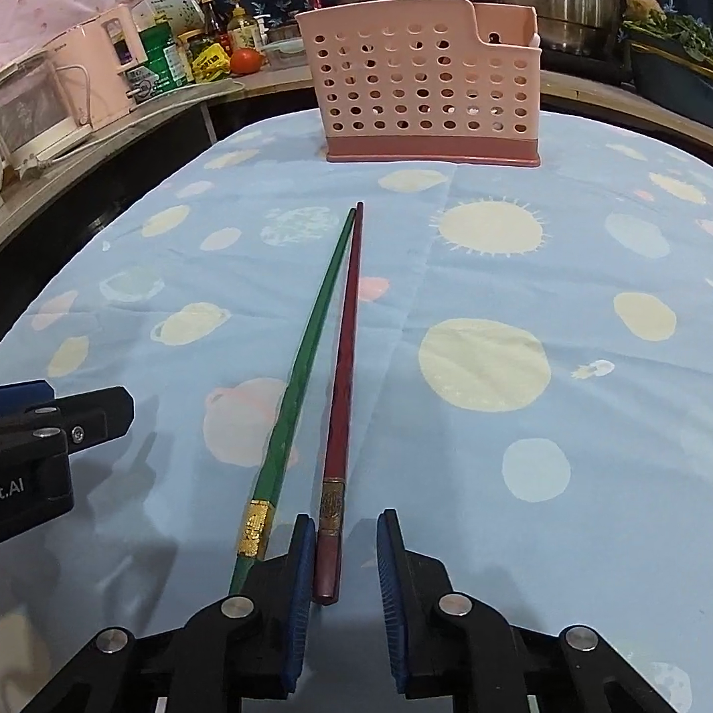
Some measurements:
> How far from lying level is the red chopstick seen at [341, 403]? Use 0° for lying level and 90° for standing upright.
1 degree
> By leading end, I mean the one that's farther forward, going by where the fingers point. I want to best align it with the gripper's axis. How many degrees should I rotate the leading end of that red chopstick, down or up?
Turn it down by 41 degrees
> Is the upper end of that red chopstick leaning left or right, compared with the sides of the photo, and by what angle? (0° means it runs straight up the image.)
Right by 5 degrees
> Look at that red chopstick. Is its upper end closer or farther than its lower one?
Farther
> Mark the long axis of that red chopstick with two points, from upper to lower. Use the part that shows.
[360, 202] and [323, 605]
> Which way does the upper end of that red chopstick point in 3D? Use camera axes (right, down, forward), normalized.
[0.05, -0.72, 0.69]
